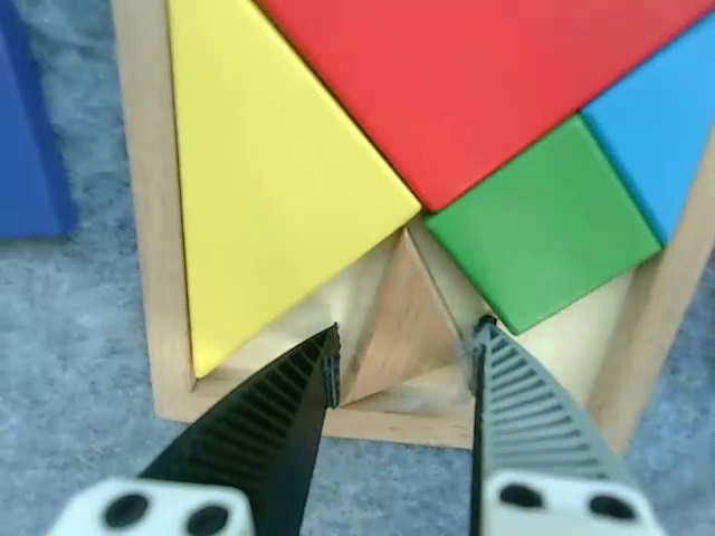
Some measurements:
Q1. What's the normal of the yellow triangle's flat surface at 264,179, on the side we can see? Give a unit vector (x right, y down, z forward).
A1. x=-0.05, y=0.39, z=-0.92

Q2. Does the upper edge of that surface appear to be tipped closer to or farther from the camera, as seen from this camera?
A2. closer to the camera

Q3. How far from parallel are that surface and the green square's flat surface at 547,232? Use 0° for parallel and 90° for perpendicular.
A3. 1°

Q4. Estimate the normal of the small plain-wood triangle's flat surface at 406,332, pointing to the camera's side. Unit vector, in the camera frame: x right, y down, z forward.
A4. x=-0.04, y=0.37, z=-0.93

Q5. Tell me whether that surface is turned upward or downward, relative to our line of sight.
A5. downward

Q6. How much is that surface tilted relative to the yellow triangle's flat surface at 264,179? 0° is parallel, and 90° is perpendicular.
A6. 1°

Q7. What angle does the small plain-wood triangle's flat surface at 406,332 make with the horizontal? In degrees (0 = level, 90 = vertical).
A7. 5°

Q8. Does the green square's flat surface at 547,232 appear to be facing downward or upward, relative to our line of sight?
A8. downward

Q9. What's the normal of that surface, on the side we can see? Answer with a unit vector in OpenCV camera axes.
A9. x=-0.04, y=0.38, z=-0.93

